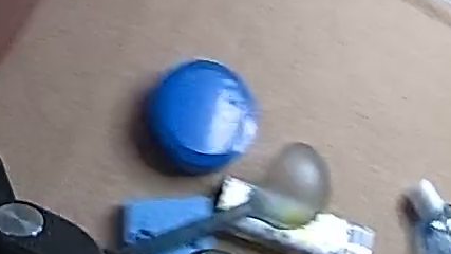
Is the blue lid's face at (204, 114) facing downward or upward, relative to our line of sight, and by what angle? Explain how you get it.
Normal (right, down, forward): [0.42, -0.31, -0.85]
Result: Up by 21°.

